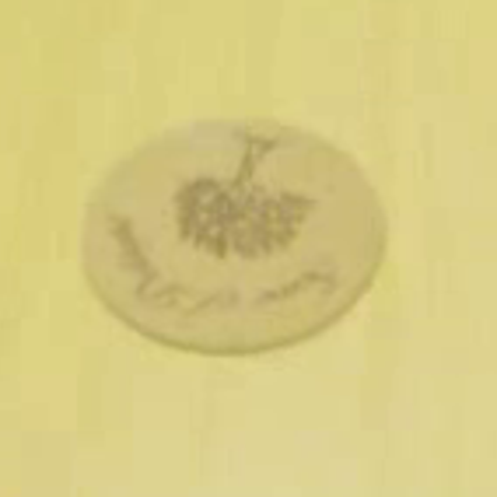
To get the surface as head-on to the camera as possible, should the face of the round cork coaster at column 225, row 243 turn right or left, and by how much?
turn it right by 3 degrees
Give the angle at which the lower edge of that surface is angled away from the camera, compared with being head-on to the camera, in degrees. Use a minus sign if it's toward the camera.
-35
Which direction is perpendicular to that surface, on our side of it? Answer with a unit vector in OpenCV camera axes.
[-0.03, -0.57, -0.82]
